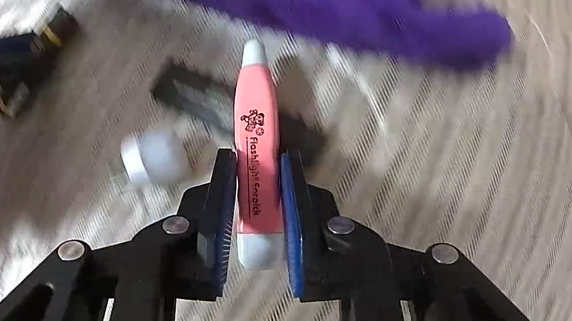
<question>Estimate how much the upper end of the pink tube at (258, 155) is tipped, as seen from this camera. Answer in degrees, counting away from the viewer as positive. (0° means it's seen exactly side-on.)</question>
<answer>0</answer>
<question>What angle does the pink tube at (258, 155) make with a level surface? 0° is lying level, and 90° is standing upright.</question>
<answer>8 deg</answer>
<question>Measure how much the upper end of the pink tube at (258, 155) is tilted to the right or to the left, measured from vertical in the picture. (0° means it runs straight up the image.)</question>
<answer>Left by 1 deg</answer>
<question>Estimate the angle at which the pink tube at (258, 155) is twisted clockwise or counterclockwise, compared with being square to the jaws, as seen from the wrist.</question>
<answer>CCW by 1 deg</answer>
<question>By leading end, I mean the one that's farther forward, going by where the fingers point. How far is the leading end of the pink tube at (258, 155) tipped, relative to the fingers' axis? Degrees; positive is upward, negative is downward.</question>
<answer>61</answer>
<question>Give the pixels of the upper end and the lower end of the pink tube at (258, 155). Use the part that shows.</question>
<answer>(256, 40) and (259, 269)</answer>
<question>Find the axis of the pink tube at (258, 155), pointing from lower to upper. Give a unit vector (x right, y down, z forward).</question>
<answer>(-0.02, -1.00, -0.01)</answer>
